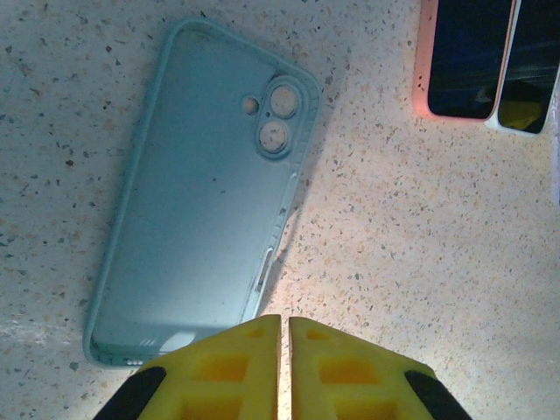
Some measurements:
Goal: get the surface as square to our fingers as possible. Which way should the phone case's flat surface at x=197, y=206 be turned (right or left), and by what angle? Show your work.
Normal (right, down, forward): x=0.48, y=0.20, z=-0.85
Fingers: x=0.02, y=-0.46, z=0.89
Result: Turn it left by 31°.
